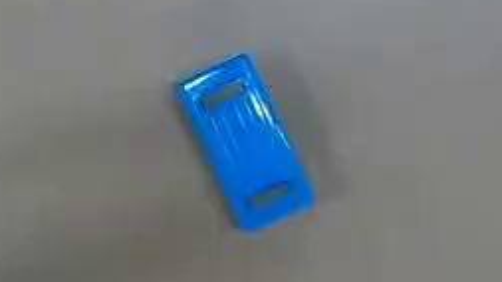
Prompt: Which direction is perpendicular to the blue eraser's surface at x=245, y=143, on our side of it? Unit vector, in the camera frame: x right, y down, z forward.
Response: x=0.04, y=0.14, z=-0.99

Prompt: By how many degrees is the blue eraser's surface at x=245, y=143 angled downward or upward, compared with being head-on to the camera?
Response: Down by 8 deg.

